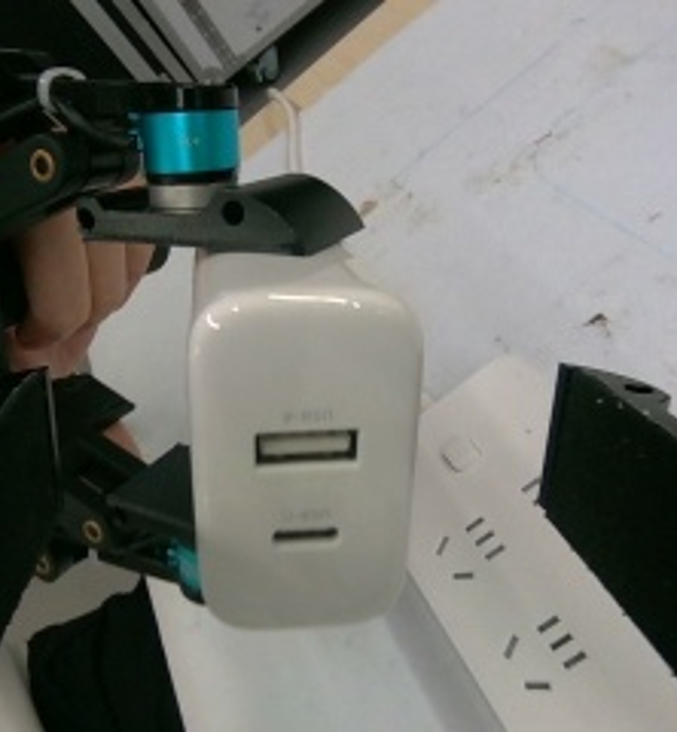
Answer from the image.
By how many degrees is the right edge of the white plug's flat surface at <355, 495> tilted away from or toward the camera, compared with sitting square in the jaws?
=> 2 degrees toward the camera
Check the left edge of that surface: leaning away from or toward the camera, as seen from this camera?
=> toward the camera
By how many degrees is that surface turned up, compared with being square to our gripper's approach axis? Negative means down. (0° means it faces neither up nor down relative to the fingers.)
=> 0
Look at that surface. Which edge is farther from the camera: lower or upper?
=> the lower edge
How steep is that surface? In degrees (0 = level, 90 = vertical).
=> 61 degrees
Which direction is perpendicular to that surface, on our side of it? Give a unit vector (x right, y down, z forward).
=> (0.13, 0.30, -0.94)
